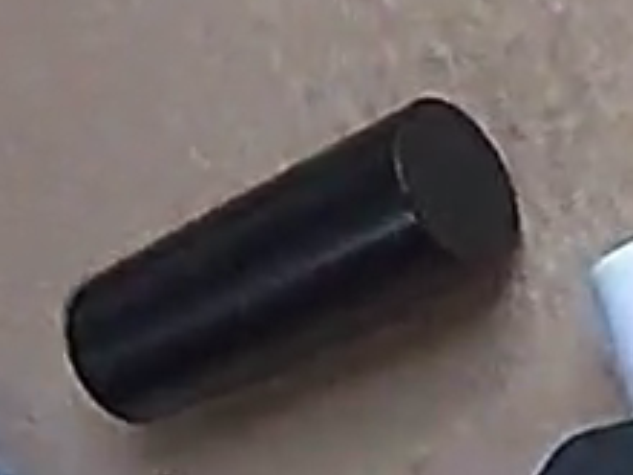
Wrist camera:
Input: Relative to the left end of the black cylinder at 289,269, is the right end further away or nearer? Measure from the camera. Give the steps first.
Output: Ends: right 506,163; left 74,374
Axis, left to right (right, down, forward): (0.70, -0.34, -0.63)
Result: Nearer.
